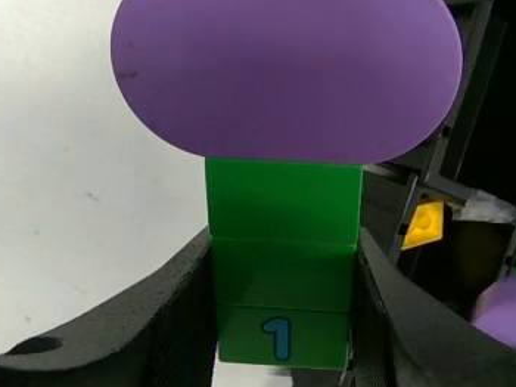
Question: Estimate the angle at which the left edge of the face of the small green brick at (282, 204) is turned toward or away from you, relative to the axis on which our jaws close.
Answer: 1 degree away

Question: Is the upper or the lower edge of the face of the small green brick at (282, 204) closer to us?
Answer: upper

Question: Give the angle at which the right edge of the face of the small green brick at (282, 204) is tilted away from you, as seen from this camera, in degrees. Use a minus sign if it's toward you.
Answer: -5

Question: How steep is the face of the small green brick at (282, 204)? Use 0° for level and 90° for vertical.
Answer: 36 degrees

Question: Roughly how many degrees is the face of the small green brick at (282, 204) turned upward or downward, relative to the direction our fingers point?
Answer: 23 degrees up

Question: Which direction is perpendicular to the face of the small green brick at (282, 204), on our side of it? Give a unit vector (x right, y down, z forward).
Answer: (-0.11, 0.50, -0.86)

